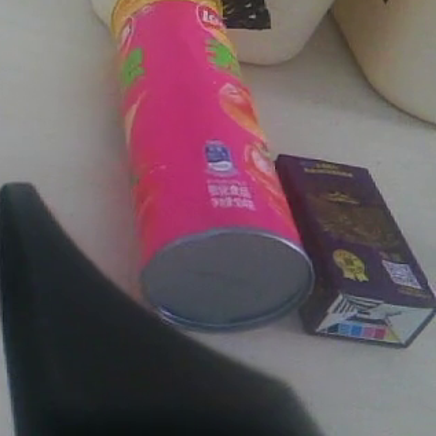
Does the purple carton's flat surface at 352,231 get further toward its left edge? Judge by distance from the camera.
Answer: no
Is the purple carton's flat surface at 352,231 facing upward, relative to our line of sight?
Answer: yes
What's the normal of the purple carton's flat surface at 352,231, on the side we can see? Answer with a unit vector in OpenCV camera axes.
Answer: (0.34, -0.67, -0.66)
